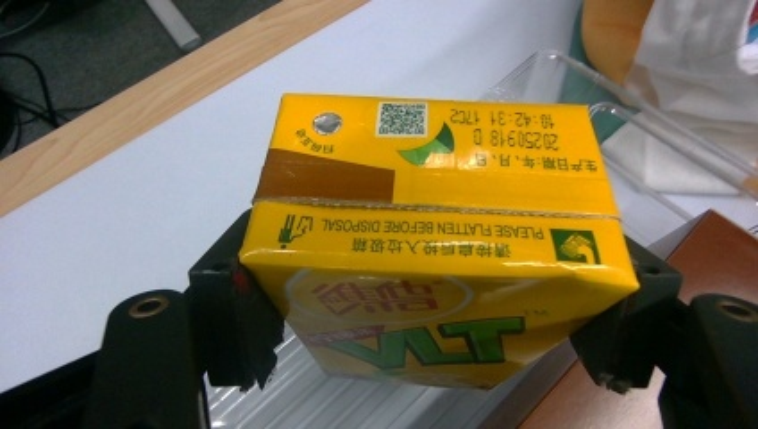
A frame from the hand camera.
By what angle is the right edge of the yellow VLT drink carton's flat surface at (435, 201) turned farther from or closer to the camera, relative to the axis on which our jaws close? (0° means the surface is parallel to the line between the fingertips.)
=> 2 degrees closer to the camera
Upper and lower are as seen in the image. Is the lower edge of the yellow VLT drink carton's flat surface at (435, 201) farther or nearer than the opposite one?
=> Nearer
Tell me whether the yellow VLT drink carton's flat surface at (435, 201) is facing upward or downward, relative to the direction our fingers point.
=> Upward
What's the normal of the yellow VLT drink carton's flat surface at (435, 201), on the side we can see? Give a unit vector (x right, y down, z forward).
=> [-0.03, -0.45, -0.89]
